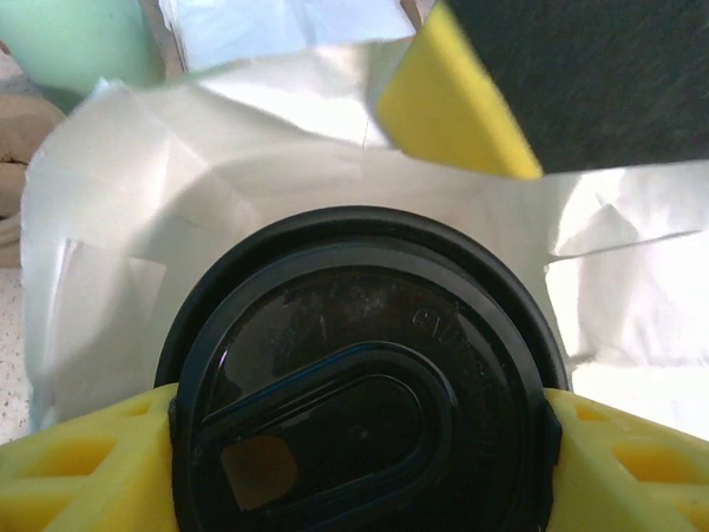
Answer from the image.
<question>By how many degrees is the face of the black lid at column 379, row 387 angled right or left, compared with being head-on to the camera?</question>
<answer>right by 5°</answer>
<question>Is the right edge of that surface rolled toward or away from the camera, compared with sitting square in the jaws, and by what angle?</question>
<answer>away by 3°</answer>
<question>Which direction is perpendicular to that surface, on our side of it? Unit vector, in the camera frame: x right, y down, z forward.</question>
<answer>[0.03, -0.06, -1.00]</answer>
